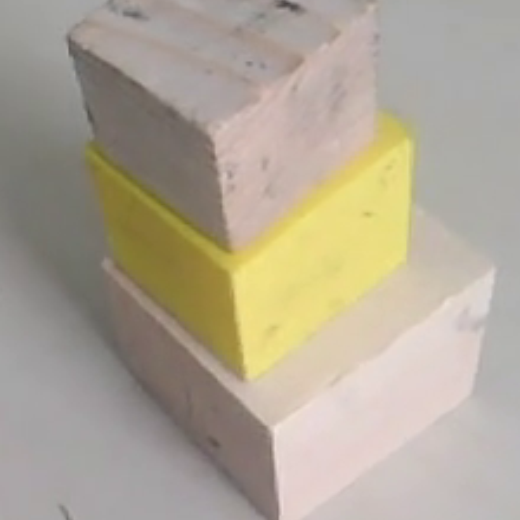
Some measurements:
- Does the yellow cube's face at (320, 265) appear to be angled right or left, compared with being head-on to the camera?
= Right.
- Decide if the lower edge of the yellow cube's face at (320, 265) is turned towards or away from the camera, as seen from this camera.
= Away.
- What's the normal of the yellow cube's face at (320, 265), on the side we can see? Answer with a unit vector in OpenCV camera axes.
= x=0.66, y=0.59, z=-0.46
